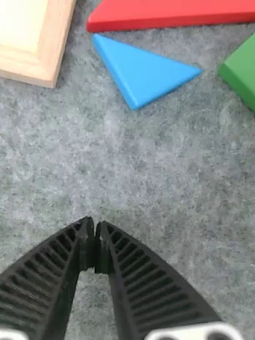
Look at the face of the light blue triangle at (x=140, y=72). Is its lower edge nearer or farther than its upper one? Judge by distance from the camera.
nearer
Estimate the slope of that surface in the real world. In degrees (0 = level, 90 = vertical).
2°
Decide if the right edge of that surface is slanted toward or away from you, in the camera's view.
away
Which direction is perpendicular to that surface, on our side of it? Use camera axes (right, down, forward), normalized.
x=0.19, y=-0.11, z=-0.98
